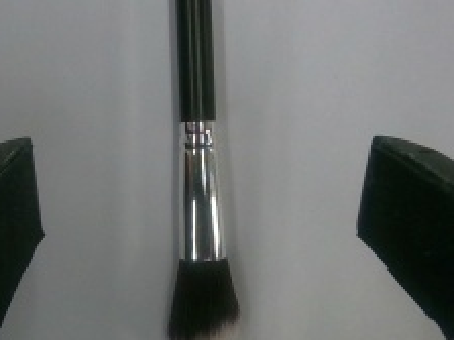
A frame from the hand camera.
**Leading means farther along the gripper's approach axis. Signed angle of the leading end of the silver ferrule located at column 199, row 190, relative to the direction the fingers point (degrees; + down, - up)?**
-75

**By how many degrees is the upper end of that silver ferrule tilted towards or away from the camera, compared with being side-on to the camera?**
Towards the camera by 5°

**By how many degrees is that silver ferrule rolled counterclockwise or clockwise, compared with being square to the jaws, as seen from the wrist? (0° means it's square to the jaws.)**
Counterclockwise by 3°

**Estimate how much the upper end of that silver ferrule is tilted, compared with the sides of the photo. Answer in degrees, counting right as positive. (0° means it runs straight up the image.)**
-3

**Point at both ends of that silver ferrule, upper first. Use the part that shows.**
column 196, row 122 and column 202, row 258

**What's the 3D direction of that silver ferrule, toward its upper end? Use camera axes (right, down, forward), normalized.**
[-0.04, -1.00, -0.04]

